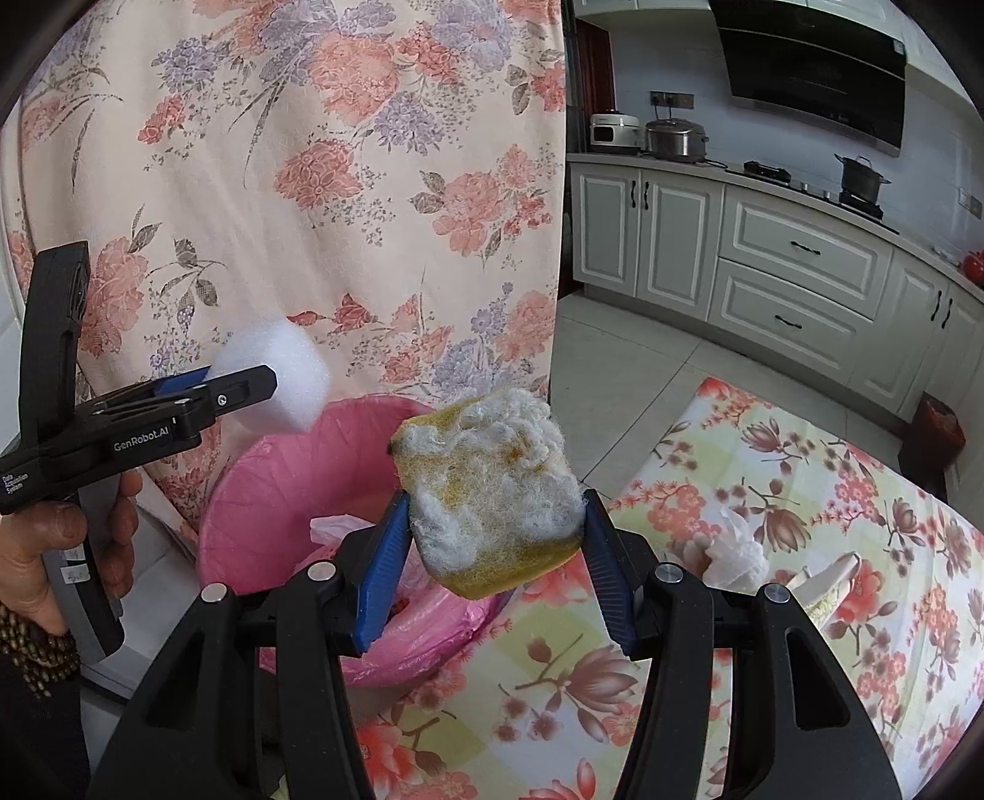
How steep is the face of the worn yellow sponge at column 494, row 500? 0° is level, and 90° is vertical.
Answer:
17 degrees.
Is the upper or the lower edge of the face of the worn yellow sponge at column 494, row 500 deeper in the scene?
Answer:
Upper.
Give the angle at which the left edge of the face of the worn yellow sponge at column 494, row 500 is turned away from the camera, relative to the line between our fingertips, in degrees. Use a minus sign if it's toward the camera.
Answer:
8
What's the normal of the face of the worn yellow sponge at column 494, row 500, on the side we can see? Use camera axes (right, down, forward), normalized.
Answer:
x=-0.14, y=-0.53, z=-0.84
